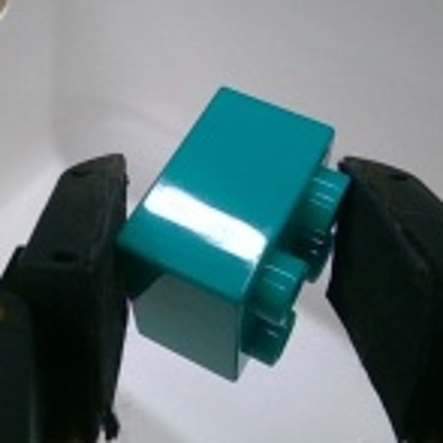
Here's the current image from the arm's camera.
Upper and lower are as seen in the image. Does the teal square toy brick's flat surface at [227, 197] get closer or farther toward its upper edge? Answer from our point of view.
Farther
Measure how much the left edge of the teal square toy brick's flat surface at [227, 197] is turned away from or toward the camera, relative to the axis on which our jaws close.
Away by 4°
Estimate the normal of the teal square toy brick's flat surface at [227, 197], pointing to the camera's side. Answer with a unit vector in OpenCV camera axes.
(0.00, -0.49, -0.87)
